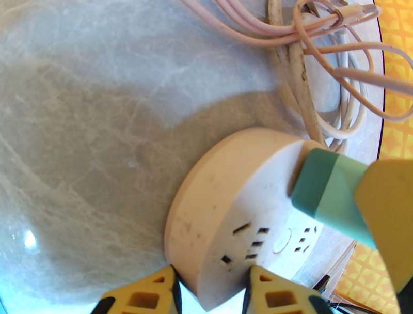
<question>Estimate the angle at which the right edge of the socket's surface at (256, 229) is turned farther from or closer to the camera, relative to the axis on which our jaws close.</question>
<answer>31° farther from the camera</answer>
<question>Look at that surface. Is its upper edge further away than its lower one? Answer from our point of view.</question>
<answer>No</answer>
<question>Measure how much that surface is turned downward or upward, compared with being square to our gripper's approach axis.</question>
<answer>7° upward</answer>
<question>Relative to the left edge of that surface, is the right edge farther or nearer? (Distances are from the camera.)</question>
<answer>Farther</answer>
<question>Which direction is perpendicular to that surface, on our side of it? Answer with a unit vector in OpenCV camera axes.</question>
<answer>x=0.52, y=0.27, z=-0.81</answer>
